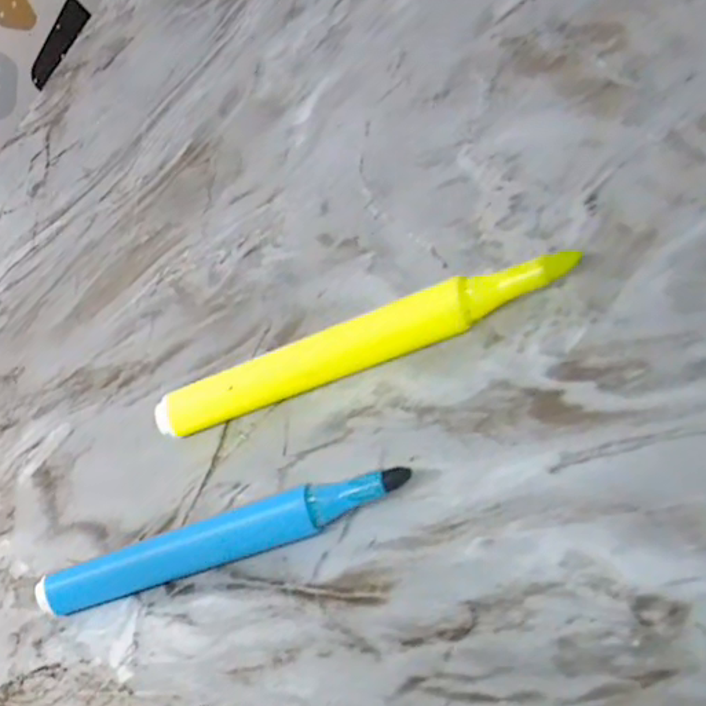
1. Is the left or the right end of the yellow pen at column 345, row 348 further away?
left
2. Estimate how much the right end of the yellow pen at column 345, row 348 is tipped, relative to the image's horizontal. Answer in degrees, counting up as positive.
22
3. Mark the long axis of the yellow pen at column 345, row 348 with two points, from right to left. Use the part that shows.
column 580, row 255 and column 157, row 423
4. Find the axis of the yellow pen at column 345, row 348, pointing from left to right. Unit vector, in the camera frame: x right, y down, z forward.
x=0.92, y=-0.27, z=-0.27
